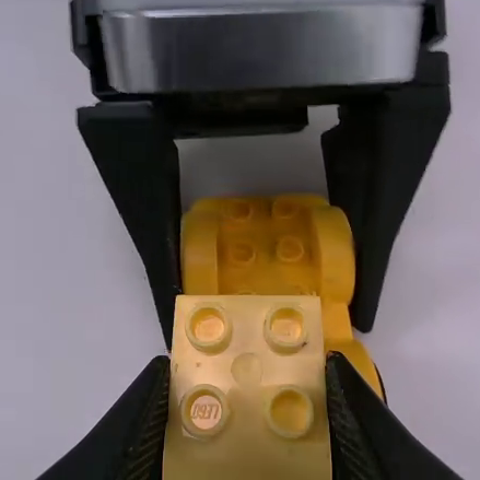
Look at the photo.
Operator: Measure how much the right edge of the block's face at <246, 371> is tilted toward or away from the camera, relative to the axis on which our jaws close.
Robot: 3 deg toward the camera
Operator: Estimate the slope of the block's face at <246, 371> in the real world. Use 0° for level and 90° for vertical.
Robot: 5 deg
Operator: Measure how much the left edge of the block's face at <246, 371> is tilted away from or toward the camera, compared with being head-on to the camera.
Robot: 4 deg away from the camera
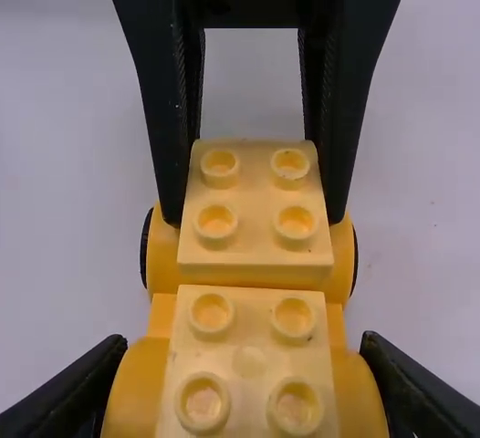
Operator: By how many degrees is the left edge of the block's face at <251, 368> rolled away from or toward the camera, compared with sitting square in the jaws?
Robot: 2 deg toward the camera
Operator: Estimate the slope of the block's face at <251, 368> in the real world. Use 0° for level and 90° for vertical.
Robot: 3 deg
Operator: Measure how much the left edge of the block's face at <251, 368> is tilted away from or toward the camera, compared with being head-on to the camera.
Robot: 2 deg toward the camera
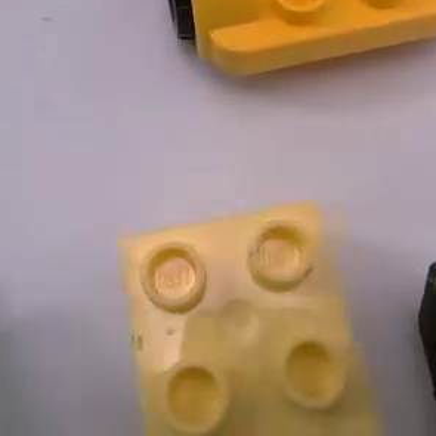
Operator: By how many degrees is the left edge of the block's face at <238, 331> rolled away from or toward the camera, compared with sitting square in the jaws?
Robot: 3 deg toward the camera
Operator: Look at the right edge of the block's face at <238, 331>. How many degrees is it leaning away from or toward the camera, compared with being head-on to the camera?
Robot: 6 deg away from the camera
